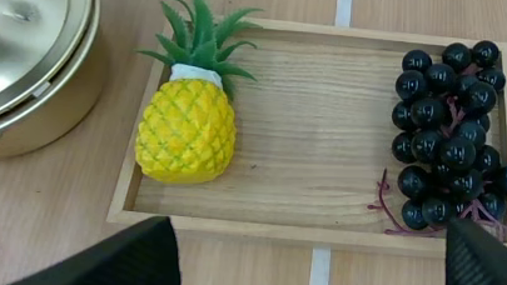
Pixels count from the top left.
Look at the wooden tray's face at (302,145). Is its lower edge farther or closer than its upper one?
Closer
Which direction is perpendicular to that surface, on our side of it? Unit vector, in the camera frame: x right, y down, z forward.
[-0.15, -0.35, -0.93]
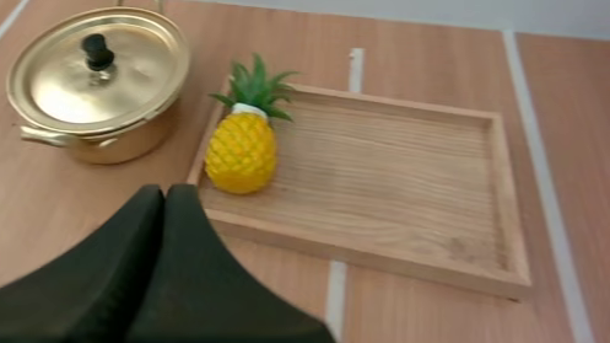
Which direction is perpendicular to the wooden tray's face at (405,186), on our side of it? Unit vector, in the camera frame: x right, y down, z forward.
[0.06, -0.57, -0.82]
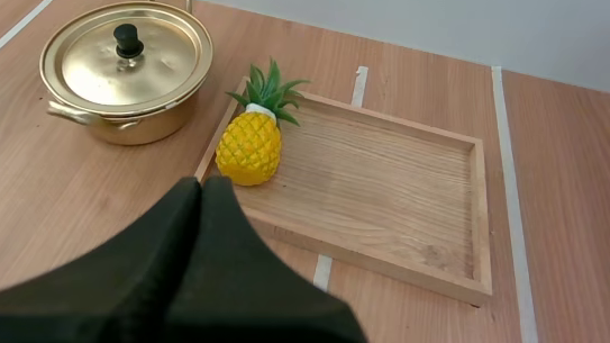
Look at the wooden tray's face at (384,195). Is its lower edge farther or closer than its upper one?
Closer
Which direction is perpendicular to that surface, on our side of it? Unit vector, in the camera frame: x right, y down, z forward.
[0.12, -0.53, -0.84]
